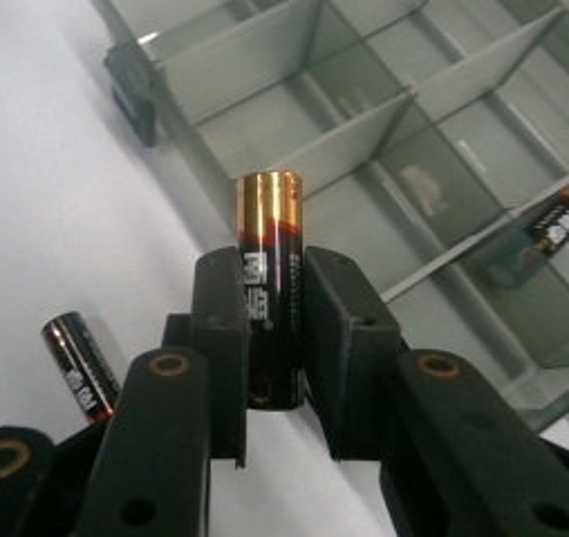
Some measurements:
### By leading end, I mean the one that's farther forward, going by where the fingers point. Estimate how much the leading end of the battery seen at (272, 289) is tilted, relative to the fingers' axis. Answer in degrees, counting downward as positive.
-67

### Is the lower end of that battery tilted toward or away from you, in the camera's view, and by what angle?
Toward by 3 deg.

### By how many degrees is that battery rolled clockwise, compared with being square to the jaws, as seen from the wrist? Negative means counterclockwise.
-3

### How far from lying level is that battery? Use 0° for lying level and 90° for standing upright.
10 deg.

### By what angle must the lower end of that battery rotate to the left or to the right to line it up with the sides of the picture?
Turn it left by 3 deg.

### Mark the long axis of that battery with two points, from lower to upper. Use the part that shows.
(278, 408) and (265, 172)

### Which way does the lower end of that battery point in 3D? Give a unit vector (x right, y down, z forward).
[0.06, 0.99, -0.09]

